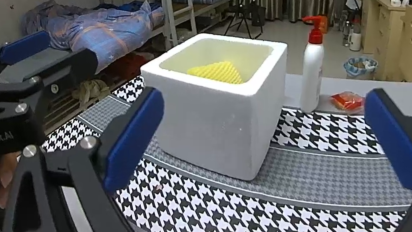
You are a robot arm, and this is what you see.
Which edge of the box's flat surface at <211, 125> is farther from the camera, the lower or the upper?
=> lower
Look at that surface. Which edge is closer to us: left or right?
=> right
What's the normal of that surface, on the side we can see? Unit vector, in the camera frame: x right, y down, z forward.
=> x=-0.48, y=0.55, z=-0.68
